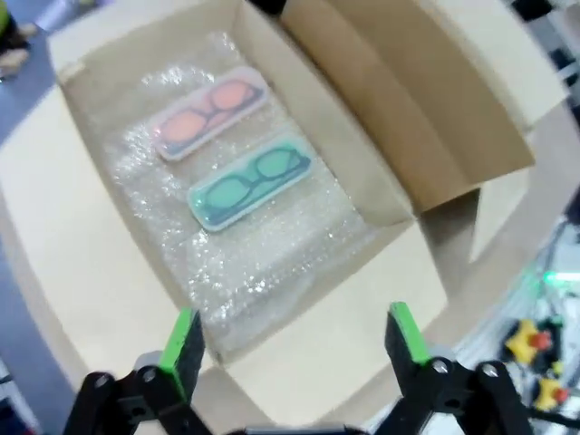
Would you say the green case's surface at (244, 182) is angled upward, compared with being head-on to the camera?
yes
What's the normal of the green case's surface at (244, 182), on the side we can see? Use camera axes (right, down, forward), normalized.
(0.09, -0.27, -0.96)
